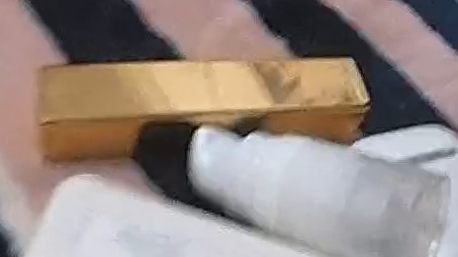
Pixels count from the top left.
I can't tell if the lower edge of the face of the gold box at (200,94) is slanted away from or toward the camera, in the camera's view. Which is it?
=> toward the camera
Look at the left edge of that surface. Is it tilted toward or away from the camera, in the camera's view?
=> toward the camera
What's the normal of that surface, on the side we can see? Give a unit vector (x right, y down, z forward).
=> [0.21, -0.57, -0.79]
